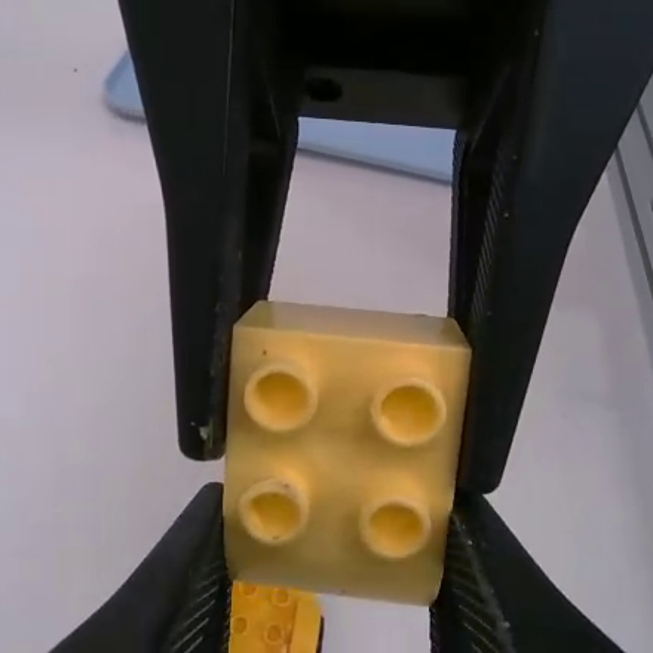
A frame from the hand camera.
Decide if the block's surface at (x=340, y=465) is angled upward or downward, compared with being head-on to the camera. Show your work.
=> Normal (right, down, forward): (-0.09, 0.24, -0.97)
Result: Down.
